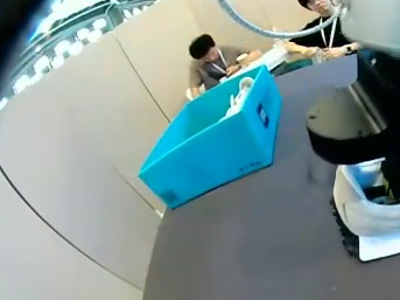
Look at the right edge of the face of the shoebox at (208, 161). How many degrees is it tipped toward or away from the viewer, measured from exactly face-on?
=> Toward the viewer by 15 degrees.
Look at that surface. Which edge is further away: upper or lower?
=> The lower edge.
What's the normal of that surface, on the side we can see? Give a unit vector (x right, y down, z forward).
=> [-0.23, 0.58, -0.78]
